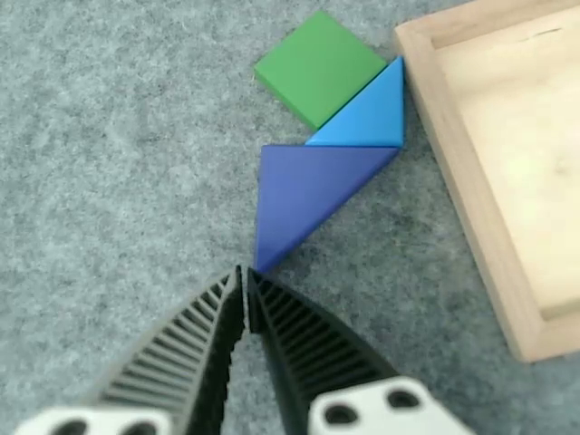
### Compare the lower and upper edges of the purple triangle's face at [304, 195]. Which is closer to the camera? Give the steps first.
Normal (right, down, forward): [-0.08, -0.20, -0.98]
Result: The lower edge

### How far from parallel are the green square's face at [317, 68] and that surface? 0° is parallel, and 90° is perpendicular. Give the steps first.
Normal (right, down, forward): [-0.10, -0.22, -0.97]
Other normal: [-0.08, -0.20, -0.98]
Result: 2 deg

